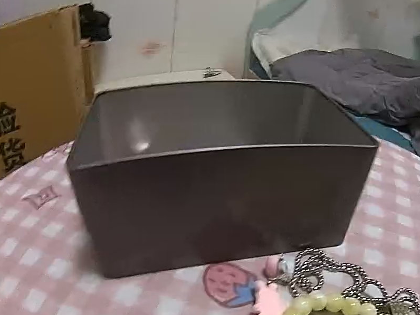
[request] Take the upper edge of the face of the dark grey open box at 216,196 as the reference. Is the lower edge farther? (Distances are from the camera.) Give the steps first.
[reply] Normal (right, down, forward): (0.16, 0.50, -0.85)
Result: Yes.
